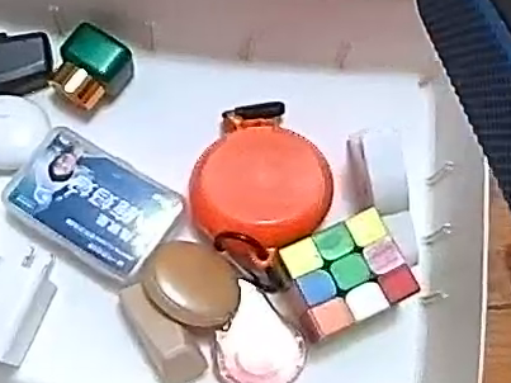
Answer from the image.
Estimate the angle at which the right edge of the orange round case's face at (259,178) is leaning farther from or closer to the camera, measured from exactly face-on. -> Farther by 2°
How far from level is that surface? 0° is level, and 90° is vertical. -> 10°
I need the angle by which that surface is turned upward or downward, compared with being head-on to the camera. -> Up by 25°
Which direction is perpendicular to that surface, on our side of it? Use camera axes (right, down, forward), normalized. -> x=0.03, y=-0.41, z=-0.91
